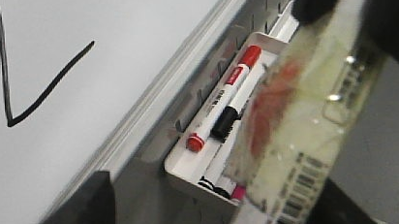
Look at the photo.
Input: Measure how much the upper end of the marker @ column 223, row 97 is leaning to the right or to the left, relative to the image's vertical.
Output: Right by 33°
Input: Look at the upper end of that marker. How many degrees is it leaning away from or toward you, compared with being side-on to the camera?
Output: Away by 38°
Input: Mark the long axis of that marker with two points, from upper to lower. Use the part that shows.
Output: column 257, row 46 and column 190, row 150
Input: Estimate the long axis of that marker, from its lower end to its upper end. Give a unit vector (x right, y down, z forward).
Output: x=0.47, y=-0.68, z=0.56
